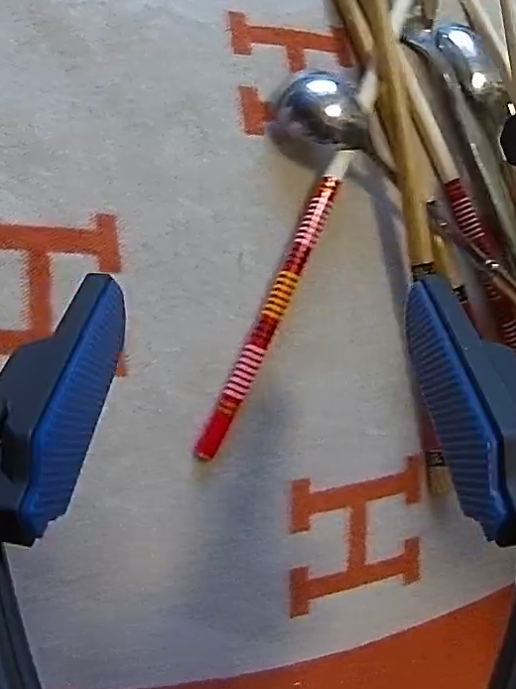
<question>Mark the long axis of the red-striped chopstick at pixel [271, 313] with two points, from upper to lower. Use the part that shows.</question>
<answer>[336, 163] and [202, 461]</answer>
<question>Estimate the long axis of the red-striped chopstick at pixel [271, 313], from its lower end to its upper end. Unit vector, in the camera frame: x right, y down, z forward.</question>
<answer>x=0.40, y=-0.90, z=0.17</answer>
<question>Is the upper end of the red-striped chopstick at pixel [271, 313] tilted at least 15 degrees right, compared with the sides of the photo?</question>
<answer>yes</answer>
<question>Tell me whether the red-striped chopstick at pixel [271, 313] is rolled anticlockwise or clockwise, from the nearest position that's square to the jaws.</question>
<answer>clockwise</answer>
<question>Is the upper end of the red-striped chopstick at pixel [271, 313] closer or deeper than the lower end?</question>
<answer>deeper</answer>
